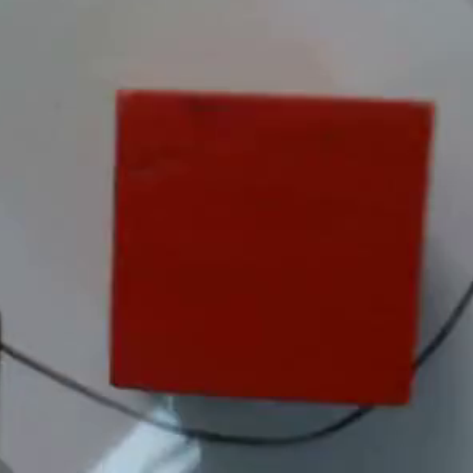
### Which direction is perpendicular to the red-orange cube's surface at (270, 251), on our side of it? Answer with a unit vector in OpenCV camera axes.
x=0.09, y=0.24, z=-0.97

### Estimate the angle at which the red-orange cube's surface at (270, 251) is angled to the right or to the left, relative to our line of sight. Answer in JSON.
{"direction": "right", "degrees": 7}

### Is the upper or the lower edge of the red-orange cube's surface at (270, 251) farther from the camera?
lower

